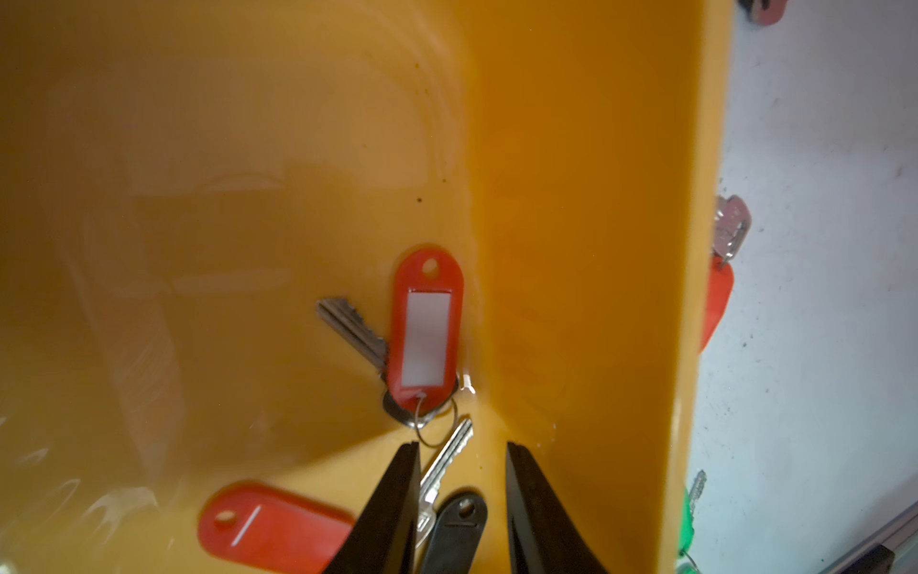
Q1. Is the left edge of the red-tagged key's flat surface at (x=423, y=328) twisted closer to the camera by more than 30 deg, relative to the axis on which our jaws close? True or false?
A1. False

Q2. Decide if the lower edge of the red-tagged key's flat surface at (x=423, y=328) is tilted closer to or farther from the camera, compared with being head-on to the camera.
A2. Farther

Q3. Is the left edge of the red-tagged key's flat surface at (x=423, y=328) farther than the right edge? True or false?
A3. False

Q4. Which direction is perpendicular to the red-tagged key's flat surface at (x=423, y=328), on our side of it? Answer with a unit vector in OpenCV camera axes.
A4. (0.33, 0.21, -0.92)

